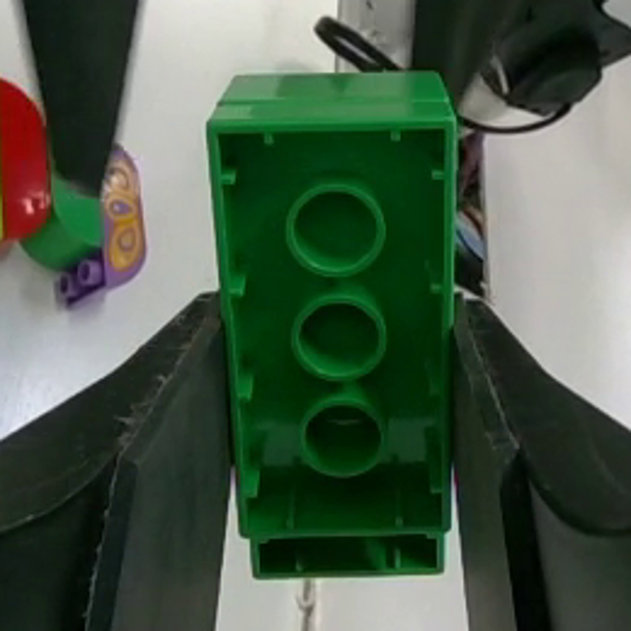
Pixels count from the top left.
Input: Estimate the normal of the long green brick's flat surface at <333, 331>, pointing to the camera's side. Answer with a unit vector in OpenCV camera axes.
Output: [-0.10, 0.40, -0.91]
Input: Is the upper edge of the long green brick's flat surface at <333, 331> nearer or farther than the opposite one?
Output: Nearer
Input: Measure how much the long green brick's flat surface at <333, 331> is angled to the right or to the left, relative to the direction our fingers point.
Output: Left by 2 degrees
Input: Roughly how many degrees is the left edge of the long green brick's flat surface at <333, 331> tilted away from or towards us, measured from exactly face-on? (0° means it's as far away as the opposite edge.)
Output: Away by 5 degrees
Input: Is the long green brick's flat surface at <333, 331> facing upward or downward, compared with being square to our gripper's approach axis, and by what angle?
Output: Up by 33 degrees
